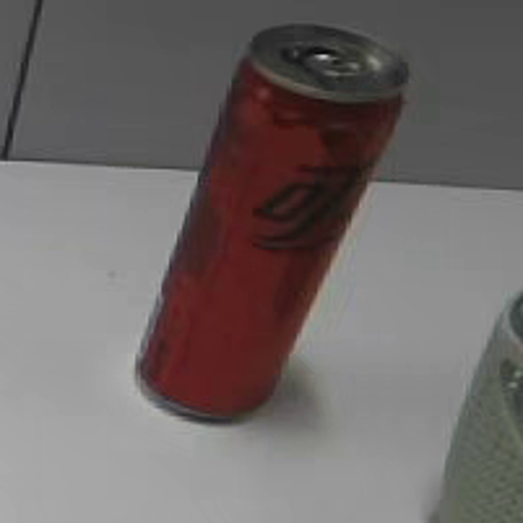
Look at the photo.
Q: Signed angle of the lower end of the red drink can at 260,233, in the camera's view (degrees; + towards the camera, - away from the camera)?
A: -32
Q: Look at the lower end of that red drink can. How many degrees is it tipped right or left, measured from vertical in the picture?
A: 19° left
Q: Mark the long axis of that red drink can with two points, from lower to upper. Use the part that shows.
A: 196,418 and 330,28
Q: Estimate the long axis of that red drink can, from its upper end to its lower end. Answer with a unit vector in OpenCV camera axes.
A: x=-0.23, y=0.81, z=0.54
